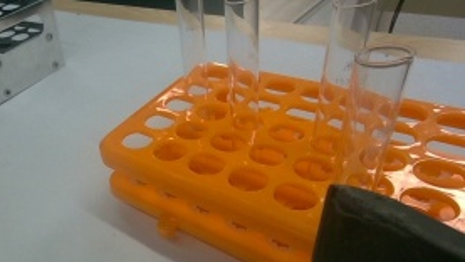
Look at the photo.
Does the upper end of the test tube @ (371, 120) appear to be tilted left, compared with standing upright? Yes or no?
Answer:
yes
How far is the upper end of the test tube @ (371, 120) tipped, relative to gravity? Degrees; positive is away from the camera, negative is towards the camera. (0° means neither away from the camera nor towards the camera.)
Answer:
-3
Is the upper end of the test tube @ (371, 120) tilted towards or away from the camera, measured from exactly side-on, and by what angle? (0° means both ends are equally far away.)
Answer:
towards the camera by 34°
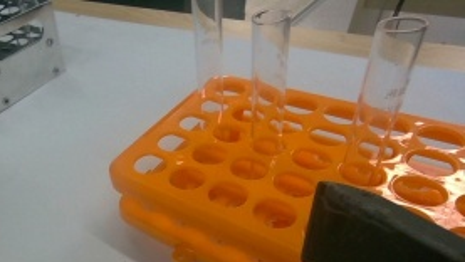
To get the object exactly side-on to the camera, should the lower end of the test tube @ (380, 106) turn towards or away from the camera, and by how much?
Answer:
turn it towards the camera by 40°
